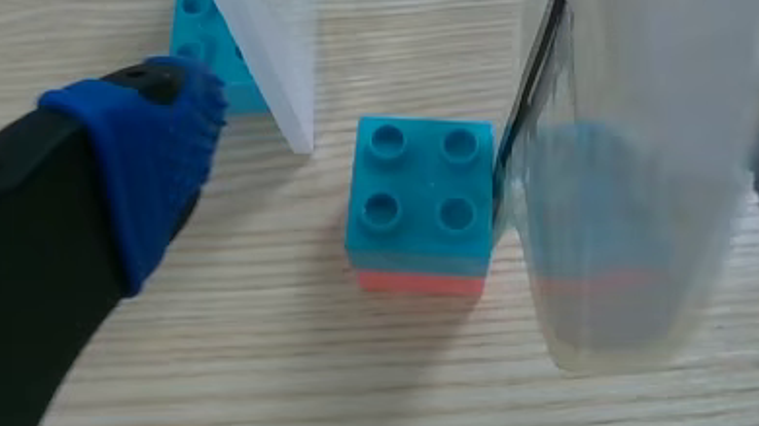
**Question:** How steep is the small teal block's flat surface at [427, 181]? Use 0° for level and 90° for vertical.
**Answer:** 2 deg

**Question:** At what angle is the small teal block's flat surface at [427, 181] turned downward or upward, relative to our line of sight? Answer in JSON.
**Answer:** {"direction": "up", "degrees": 17}

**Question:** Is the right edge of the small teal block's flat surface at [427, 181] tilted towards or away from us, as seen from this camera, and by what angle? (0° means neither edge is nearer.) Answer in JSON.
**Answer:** {"direction": "towards", "degrees": 1}

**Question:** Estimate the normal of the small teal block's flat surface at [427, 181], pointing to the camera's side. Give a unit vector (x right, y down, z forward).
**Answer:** x=-0.08, y=-0.26, z=-0.96

